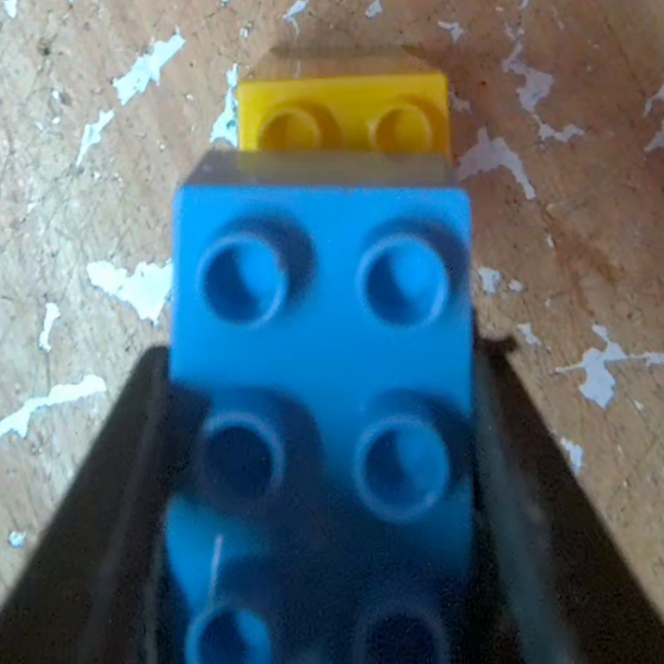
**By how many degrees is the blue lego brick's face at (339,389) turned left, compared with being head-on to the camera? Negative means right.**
-1

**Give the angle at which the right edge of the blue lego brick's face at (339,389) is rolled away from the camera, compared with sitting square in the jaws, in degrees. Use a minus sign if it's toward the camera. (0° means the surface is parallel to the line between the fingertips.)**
1

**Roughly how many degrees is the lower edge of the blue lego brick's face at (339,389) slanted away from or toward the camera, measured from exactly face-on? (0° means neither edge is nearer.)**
20 degrees away.

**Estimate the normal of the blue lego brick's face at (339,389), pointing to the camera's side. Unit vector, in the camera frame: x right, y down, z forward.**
[0.02, 0.29, -0.96]

